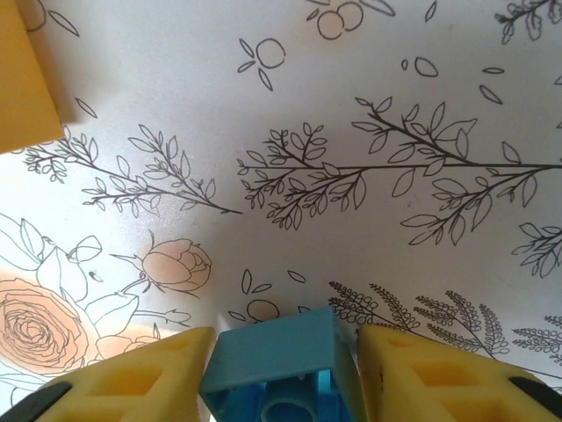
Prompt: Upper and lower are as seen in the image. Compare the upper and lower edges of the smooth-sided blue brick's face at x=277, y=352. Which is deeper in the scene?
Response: upper

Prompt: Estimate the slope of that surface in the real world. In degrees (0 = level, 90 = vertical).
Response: 86 deg

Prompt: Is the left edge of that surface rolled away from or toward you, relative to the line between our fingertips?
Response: away

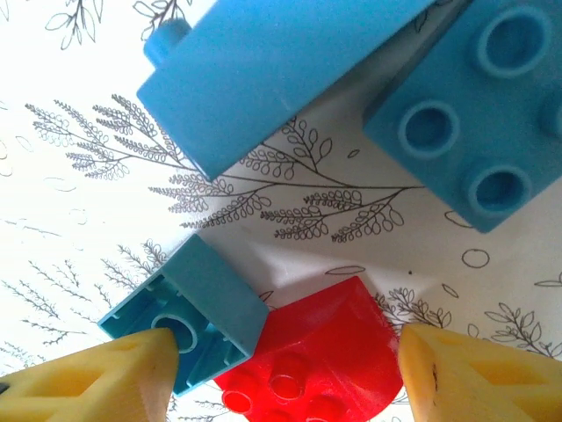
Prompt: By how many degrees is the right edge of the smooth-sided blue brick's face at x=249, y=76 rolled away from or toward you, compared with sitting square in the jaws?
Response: toward by 12 deg

